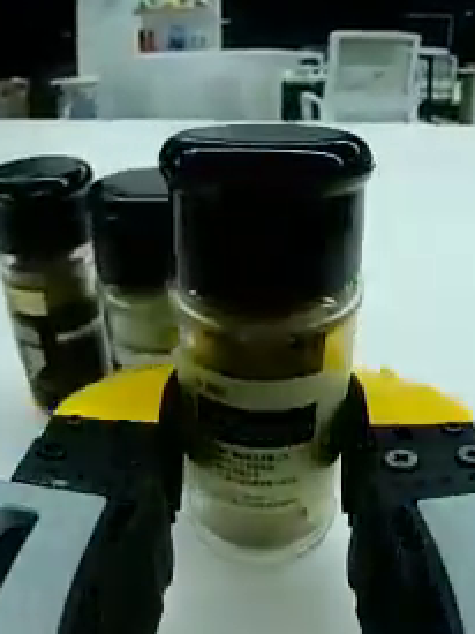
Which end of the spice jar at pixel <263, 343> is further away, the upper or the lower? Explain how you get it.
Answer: Ends: lower <260, 556>; upper <266, 124>
Axis, upper to lower (right, down, forward): x=0.01, y=0.88, z=0.48
Result: Lower
